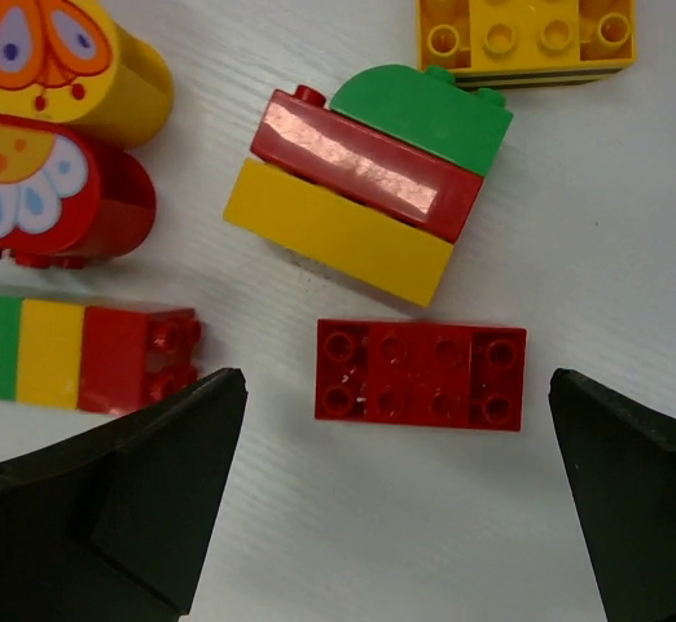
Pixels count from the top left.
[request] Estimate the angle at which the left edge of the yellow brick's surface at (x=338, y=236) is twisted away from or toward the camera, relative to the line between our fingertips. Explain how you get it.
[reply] Normal (right, down, forward): [-0.18, 0.06, -0.98]
Line between the fingertips: [0.99, -0.01, -0.13]
Result: 3° away
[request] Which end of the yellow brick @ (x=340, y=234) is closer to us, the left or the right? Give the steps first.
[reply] Ends: left (x=234, y=186); right (x=439, y=279)
Axis, right to left (right, down, forward): [-0.90, -0.42, 0.14]
Result: Right
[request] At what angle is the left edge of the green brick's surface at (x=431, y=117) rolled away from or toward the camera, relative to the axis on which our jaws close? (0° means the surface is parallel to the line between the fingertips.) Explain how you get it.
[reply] Normal (right, down, forward): [-0.17, 0.06, -0.98]
Line between the fingertips: [0.99, -0.01, -0.13]
Result: 2° away
